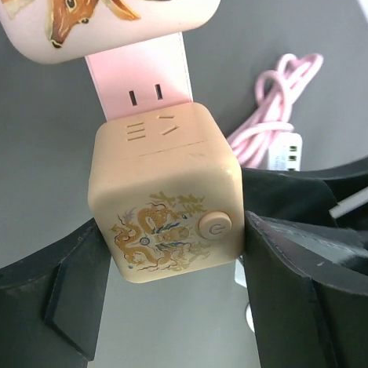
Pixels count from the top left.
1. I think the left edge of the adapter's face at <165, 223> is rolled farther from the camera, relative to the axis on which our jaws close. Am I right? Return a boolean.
false
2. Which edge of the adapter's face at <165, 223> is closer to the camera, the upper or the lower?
the upper edge
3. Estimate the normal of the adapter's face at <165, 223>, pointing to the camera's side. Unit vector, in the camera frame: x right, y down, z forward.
[0.18, 0.49, -0.85]
